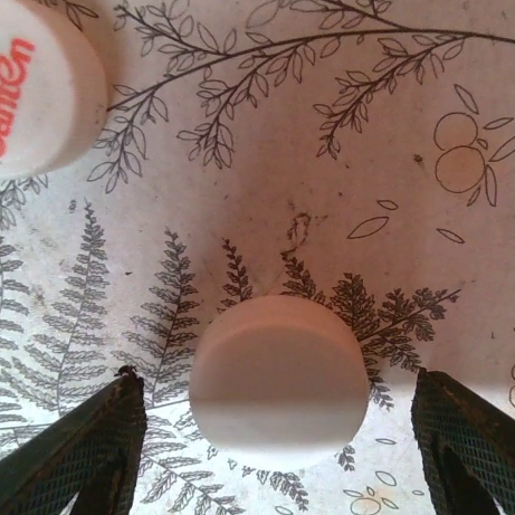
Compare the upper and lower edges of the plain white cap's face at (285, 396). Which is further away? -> lower
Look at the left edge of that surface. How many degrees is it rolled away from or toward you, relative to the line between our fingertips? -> 0°
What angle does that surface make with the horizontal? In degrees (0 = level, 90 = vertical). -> 4°
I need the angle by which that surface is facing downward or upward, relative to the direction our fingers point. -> 14° up
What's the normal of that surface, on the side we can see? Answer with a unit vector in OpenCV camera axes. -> x=-0.05, y=0.25, z=-0.97
